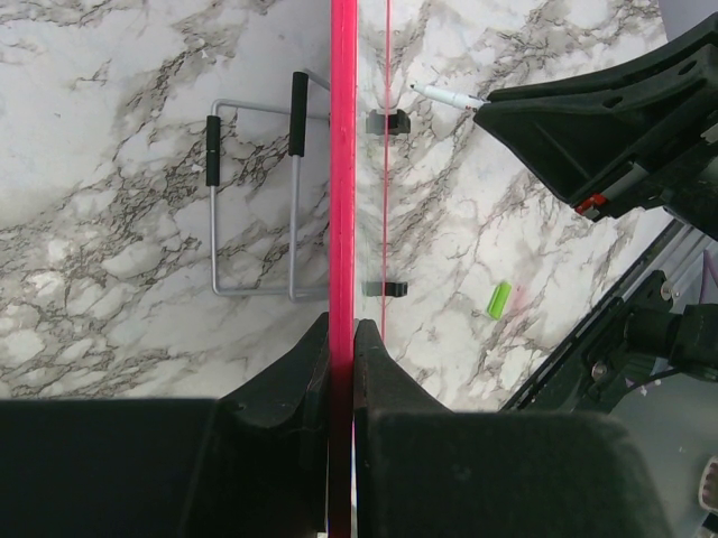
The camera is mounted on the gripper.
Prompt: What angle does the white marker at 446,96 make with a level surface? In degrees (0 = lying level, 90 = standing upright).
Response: 49 degrees

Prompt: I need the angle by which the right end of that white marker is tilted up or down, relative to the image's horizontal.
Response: down by 16 degrees

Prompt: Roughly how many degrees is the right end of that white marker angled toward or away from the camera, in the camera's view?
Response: toward the camera by 20 degrees

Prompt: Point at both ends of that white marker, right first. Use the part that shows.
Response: 484,107 and 410,86

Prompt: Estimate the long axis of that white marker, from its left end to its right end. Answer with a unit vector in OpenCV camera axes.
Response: [0.83, 0.40, -0.38]

